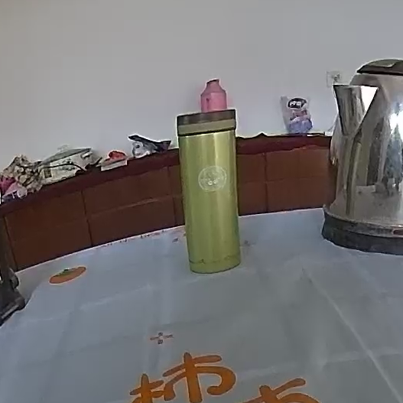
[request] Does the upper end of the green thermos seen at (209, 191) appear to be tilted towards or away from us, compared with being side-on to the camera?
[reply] towards
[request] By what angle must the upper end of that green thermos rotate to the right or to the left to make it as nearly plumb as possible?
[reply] turn it left by 1 deg
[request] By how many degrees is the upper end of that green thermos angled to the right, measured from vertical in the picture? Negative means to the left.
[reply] -3
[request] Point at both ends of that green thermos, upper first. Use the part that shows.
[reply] (206, 110) and (215, 273)
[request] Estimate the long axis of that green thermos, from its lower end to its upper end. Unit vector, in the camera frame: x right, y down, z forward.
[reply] (-0.10, -0.97, -0.21)
